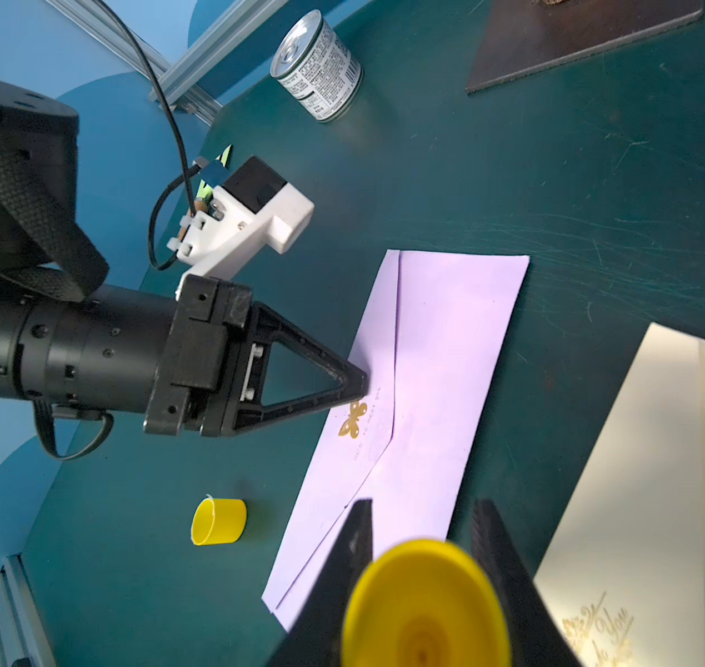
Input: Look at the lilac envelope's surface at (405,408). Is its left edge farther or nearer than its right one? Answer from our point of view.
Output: farther
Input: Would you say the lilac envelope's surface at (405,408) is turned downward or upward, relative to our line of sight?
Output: up
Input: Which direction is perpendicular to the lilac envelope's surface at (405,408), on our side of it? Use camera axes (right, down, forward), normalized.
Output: [-0.67, -0.34, -0.66]
